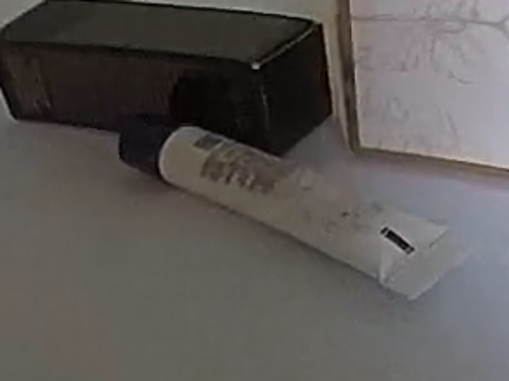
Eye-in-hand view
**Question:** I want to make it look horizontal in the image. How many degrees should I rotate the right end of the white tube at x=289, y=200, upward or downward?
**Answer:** turn it upward by 24 deg

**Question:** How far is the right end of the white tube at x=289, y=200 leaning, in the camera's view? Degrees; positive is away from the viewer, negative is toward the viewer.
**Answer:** -31

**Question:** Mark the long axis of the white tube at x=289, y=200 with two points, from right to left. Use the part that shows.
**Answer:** x=450, y=278 and x=124, y=132

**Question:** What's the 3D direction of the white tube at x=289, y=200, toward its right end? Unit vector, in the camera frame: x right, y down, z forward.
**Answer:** x=0.76, y=0.37, z=-0.53

